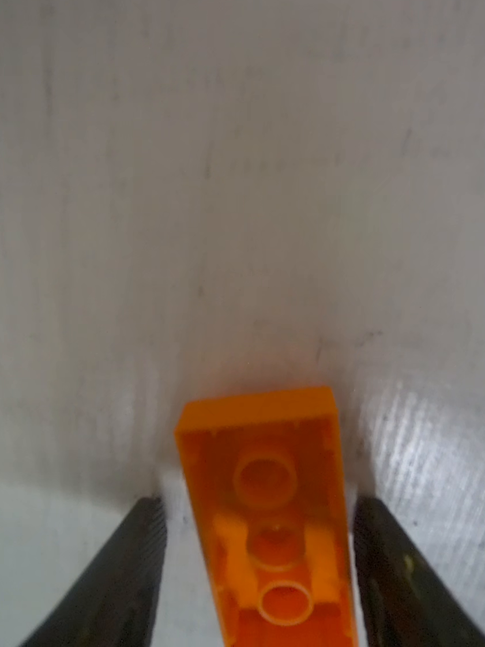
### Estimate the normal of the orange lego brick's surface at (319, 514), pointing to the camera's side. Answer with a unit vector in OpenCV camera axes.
(-0.04, 0.33, -0.94)

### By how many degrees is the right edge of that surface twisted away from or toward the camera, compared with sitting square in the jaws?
0 degrees

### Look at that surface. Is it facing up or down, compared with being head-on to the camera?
Down

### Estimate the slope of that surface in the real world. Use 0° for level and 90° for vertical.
3 degrees

